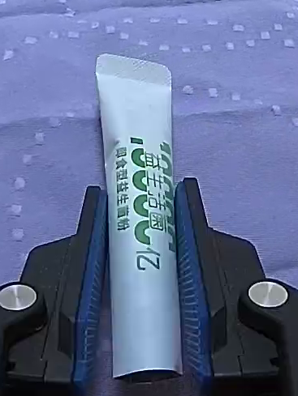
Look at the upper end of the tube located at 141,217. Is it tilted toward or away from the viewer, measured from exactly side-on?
Away.
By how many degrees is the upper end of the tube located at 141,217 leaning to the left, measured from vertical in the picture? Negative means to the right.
3
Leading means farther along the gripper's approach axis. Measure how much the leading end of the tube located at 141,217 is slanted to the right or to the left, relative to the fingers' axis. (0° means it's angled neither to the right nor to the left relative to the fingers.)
Left by 2°.
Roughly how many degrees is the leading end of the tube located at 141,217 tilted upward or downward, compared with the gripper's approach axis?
Up by 27°.
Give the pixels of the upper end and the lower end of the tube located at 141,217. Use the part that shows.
133,53 and 148,381
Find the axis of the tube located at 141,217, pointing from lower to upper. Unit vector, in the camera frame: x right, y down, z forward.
x=-0.05, y=-0.83, z=0.56
